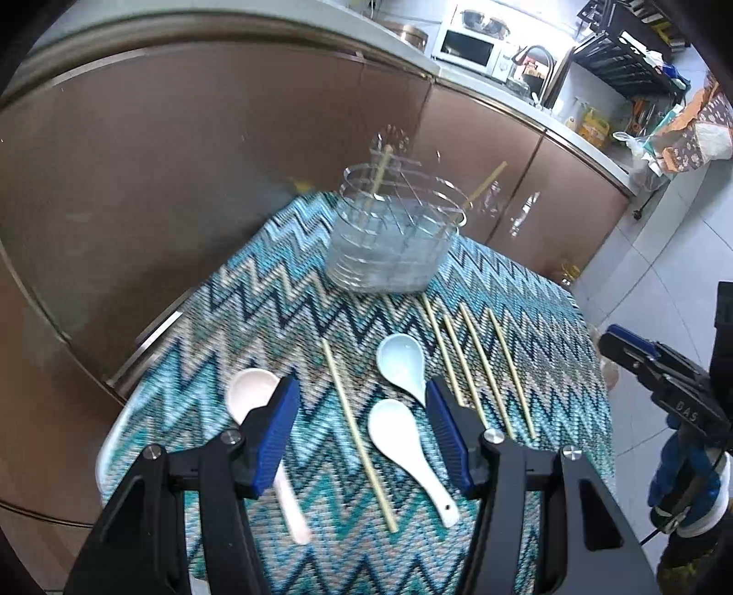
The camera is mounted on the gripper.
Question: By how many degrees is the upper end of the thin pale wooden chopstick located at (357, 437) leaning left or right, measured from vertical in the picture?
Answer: 21° left

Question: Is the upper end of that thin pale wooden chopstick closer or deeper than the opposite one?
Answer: Deeper

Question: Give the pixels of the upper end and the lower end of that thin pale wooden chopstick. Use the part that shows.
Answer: (322, 338) and (395, 532)

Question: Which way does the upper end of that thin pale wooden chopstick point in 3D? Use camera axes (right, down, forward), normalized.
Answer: (-0.35, -0.74, 0.58)

